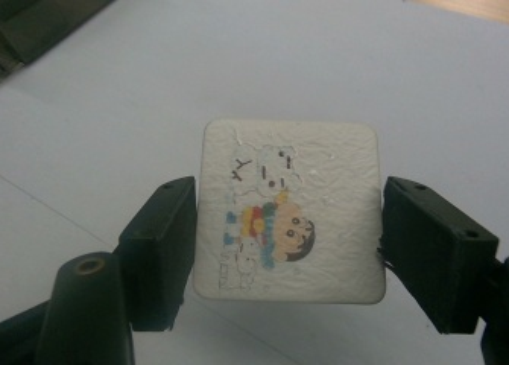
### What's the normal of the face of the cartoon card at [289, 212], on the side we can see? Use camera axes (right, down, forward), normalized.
(0.05, -0.30, -0.95)

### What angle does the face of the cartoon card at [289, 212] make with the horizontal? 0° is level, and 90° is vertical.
15°

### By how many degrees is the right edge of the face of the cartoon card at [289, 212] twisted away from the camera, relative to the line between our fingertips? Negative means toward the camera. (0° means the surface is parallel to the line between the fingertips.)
4

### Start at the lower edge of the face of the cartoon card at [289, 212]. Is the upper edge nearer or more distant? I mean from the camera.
more distant

